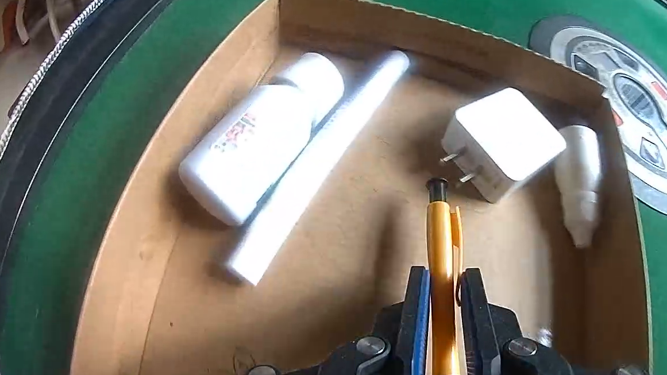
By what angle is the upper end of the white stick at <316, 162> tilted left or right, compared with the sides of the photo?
36° right.

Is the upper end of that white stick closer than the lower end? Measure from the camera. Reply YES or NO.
NO

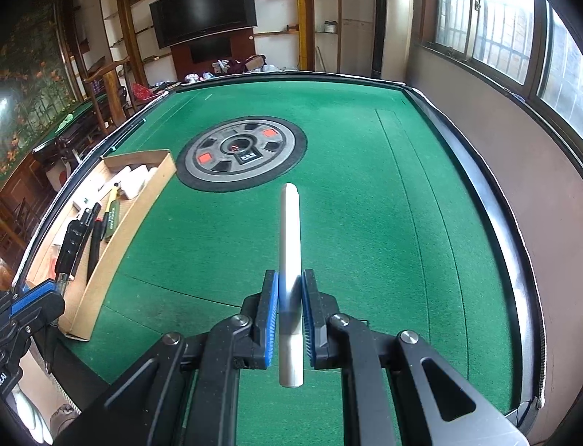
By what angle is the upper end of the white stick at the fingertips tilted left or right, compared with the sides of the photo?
0°.

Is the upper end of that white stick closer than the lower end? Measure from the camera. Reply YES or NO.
NO

